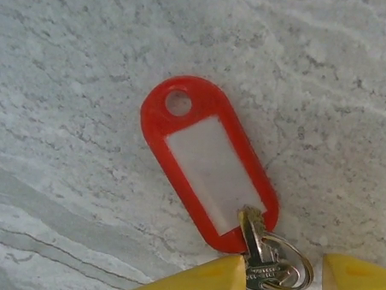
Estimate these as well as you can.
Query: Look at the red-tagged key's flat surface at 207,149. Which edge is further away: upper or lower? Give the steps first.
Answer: Normal (right, down, forward): [-0.29, 0.44, -0.85]
Result: the lower edge
